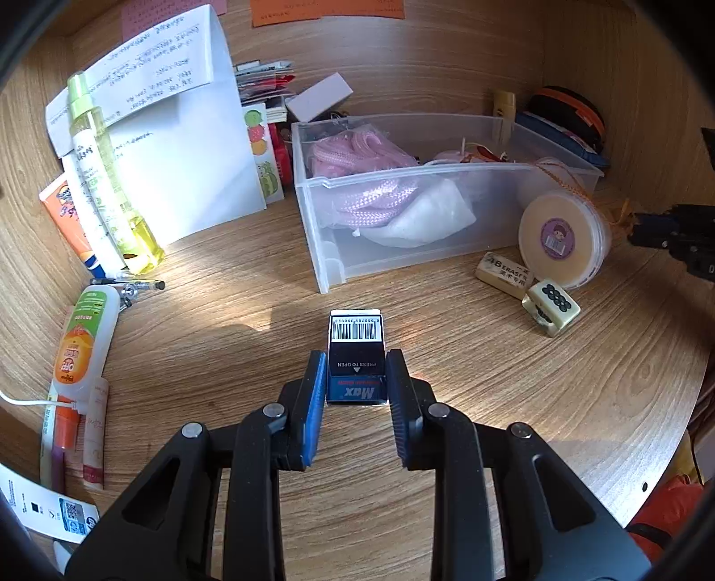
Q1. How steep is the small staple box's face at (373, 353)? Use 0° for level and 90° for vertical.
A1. 4 degrees

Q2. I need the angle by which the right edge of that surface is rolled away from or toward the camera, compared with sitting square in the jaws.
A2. toward the camera by 1 degree

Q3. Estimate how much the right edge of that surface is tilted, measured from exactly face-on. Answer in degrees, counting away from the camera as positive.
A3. 3

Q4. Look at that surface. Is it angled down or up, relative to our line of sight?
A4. up

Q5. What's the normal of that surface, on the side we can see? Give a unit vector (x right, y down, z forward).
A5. x=0.00, y=-0.69, z=-0.73

